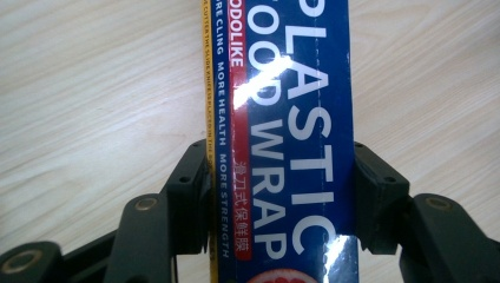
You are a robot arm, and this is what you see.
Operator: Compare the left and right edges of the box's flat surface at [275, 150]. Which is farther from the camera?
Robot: the right edge
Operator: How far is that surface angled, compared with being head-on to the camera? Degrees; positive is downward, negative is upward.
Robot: -2
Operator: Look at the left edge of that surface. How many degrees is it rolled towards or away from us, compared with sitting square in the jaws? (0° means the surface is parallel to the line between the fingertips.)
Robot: 7° towards us
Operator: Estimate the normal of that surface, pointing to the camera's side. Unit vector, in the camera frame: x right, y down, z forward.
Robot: [0.12, -0.06, -0.99]
